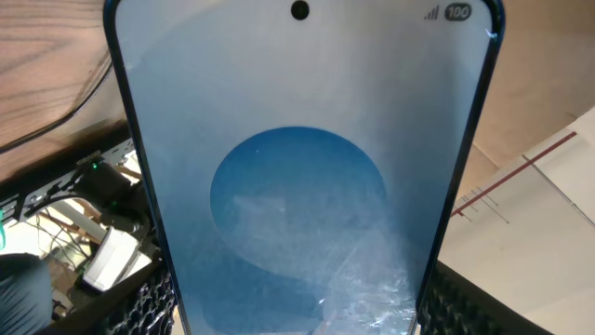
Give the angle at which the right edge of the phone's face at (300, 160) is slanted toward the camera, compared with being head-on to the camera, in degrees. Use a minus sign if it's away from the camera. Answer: 1
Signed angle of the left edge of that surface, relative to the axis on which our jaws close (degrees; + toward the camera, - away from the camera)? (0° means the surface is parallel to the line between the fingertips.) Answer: -1
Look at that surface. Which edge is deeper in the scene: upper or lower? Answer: the lower edge
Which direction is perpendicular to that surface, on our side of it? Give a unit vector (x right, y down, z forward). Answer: [-0.03, 0.42, -0.91]
